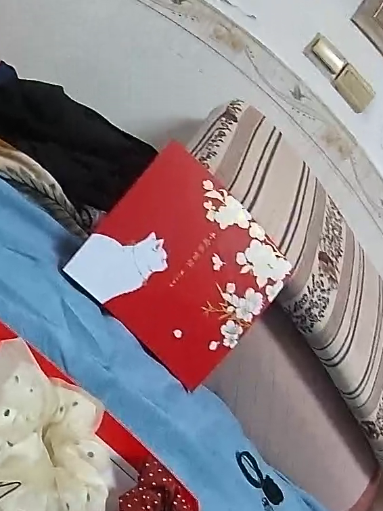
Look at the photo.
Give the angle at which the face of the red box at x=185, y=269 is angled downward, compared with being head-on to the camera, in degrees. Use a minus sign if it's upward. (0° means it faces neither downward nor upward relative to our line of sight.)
2

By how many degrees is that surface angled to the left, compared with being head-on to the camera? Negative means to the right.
-19

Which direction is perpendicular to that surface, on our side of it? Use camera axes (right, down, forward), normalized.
[0.33, 0.00, -0.94]

